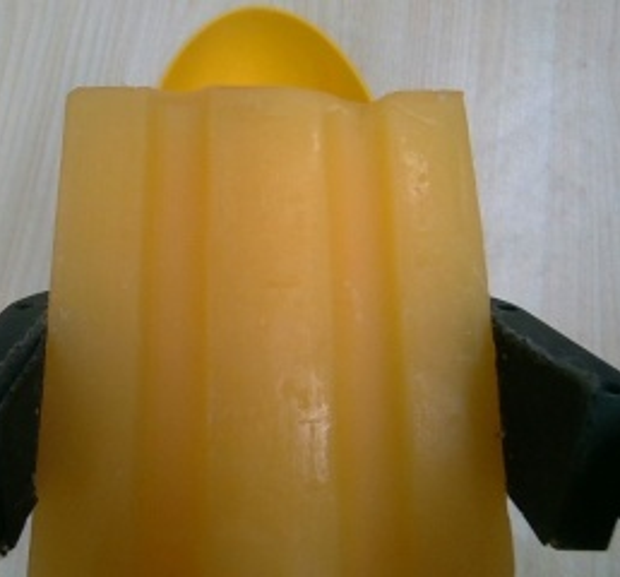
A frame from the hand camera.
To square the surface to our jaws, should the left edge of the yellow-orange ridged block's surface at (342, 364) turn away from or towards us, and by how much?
turn it away from us by 5 degrees
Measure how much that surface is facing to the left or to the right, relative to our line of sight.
right by 19 degrees
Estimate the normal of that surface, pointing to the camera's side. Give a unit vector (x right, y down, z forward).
[0.27, -0.17, -0.95]
